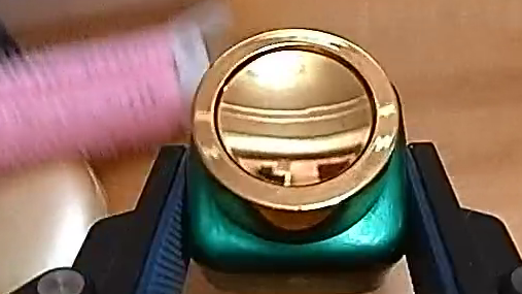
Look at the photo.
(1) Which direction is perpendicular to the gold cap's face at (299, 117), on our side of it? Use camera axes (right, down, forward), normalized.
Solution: x=-0.15, y=-0.45, z=-0.88
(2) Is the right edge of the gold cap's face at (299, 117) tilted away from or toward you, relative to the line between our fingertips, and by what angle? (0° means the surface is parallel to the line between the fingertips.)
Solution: toward me by 6 deg
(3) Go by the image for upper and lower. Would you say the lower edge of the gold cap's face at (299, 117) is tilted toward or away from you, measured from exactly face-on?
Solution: toward me
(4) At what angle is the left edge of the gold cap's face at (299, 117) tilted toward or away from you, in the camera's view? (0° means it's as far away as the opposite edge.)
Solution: away from me by 6 deg
